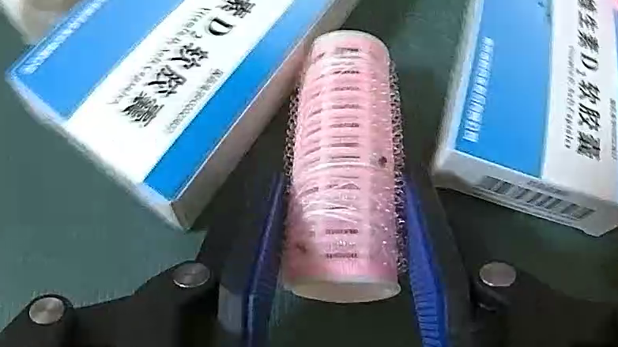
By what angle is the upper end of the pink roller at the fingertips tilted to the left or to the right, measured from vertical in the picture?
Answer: To the right by 2°
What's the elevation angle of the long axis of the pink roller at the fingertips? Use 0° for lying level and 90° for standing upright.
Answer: 1°
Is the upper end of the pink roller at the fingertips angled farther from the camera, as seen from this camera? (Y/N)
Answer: Y
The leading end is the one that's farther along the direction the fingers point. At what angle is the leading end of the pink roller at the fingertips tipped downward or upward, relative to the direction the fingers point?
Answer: Upward by 38°
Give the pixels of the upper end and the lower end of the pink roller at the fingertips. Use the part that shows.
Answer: <350, 30> and <340, 303>
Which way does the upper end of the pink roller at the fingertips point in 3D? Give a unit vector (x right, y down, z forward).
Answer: x=0.07, y=-0.92, z=0.40
